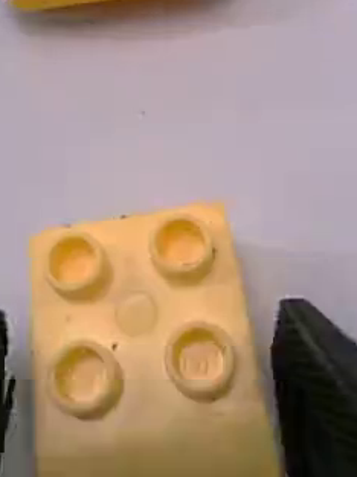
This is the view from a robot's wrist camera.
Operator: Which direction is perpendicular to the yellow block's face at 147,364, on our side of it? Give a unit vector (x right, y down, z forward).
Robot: [-0.06, -0.33, -0.94]
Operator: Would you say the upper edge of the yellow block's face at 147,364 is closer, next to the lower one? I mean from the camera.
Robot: no
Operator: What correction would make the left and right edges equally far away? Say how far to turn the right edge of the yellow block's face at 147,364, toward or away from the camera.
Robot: turn it away from the camera by 6°
